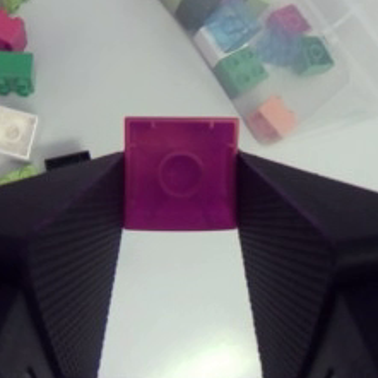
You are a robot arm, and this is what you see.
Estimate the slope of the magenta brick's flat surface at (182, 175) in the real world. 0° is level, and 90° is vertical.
26°
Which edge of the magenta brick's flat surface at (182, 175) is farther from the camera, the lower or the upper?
Lower
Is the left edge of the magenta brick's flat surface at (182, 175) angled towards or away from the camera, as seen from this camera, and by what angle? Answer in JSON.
{"direction": "none", "degrees": 0}
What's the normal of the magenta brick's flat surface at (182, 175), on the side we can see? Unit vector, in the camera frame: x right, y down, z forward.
[0.02, 0.24, -0.97]
